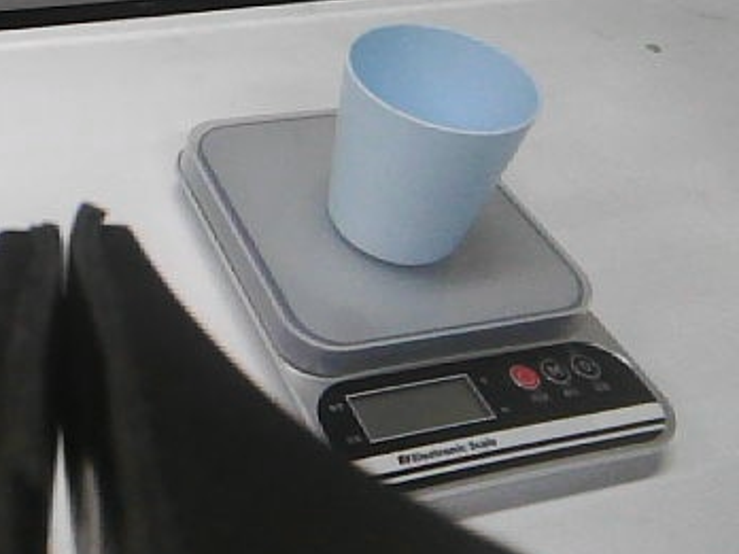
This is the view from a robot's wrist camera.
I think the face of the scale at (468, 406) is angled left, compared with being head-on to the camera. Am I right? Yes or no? No.
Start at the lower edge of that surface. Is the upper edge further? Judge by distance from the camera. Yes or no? Yes.
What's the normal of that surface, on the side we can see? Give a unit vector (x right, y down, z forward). (0.30, -0.60, -0.74)
